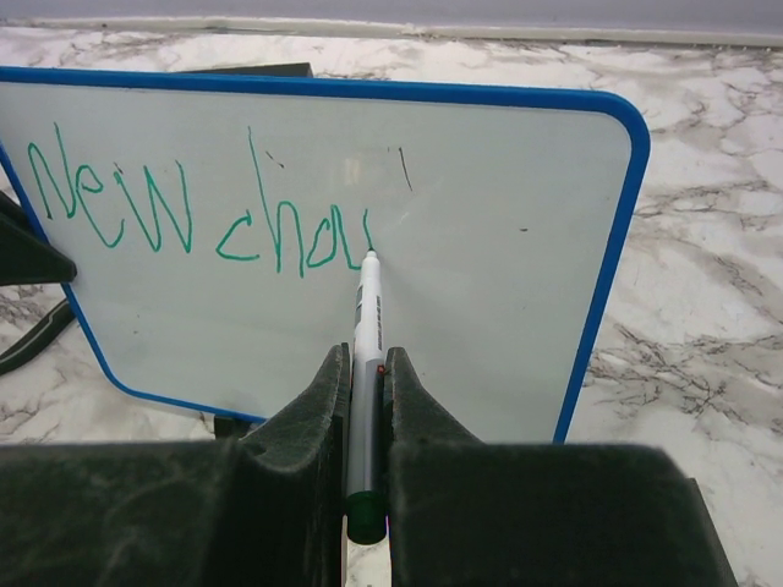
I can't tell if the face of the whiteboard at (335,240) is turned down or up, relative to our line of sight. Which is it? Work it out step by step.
Normal (right, down, forward): (-0.22, 0.57, -0.79)
Result: down
